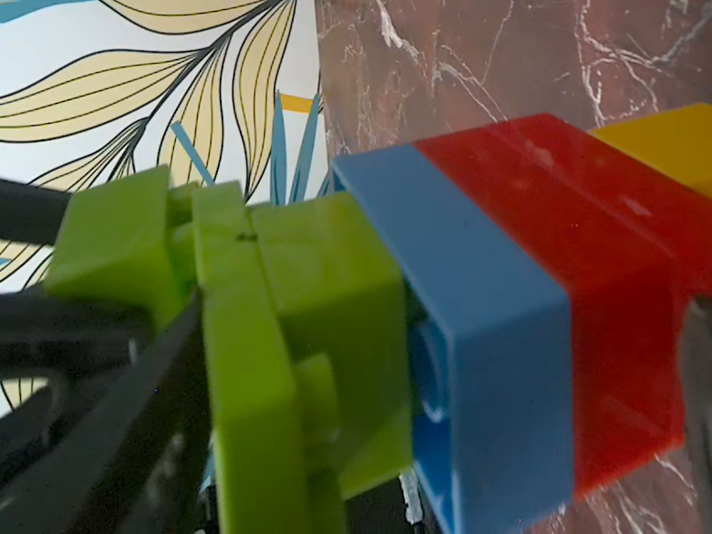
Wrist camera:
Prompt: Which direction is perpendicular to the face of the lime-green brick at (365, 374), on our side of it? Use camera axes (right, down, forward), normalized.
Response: (0.22, 0.47, -0.86)

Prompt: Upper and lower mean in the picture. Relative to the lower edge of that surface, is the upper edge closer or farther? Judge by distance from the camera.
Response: closer

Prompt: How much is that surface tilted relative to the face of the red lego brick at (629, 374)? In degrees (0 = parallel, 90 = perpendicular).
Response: 3°

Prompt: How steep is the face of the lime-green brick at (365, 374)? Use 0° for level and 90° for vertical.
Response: 86°

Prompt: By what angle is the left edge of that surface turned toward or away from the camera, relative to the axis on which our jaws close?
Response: toward the camera by 21°

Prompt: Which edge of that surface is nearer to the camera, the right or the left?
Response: the left edge

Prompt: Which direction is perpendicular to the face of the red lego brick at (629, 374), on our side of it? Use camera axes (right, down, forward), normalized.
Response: (0.26, 0.49, -0.83)

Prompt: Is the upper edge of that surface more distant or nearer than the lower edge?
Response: nearer

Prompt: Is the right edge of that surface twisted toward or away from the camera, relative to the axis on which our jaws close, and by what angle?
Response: away from the camera by 23°

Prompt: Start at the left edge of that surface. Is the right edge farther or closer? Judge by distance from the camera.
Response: farther

